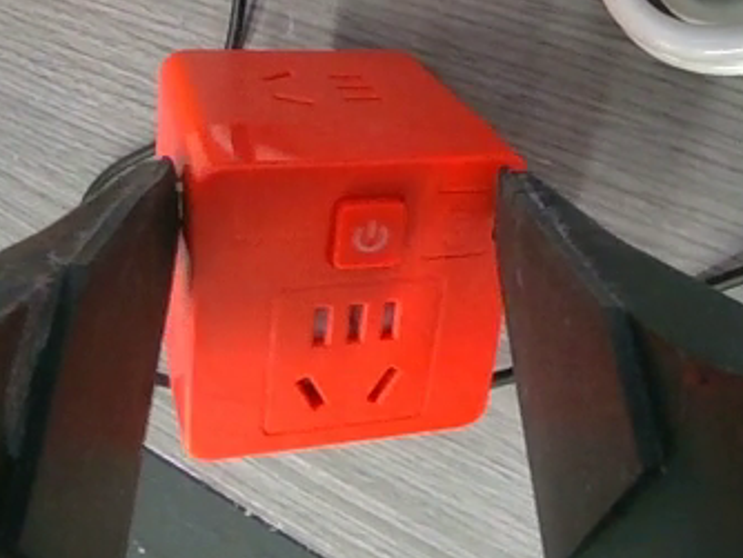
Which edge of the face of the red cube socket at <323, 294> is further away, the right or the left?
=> The right edge
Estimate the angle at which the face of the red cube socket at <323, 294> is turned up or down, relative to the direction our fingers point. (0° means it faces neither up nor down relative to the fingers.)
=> 31° up
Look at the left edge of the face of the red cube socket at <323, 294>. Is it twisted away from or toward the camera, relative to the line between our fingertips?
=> Toward the camera
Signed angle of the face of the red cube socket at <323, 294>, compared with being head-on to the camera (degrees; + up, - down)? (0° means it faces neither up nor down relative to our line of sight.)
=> -32
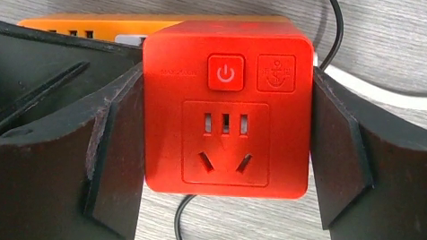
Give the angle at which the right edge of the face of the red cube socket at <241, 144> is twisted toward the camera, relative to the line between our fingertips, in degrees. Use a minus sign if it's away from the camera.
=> 4
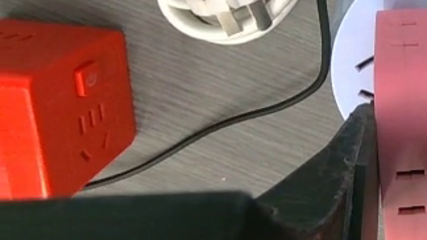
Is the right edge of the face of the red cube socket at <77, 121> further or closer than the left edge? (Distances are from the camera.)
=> Further
